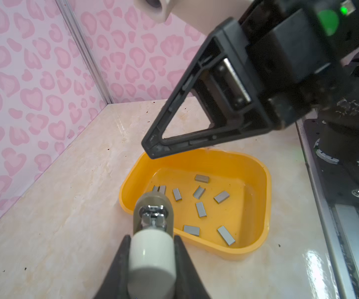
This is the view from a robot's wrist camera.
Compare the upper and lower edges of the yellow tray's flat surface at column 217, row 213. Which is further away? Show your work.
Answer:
Normal (right, down, forward): [-0.18, -0.72, -0.67]
Result: Upper
